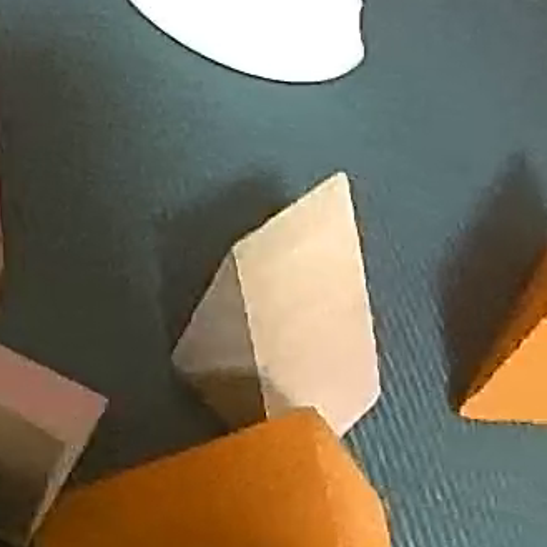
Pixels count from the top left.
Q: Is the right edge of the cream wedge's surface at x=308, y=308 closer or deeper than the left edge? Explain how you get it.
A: Normal (right, down, forward): (0.76, 0.07, -0.65)
Result: deeper
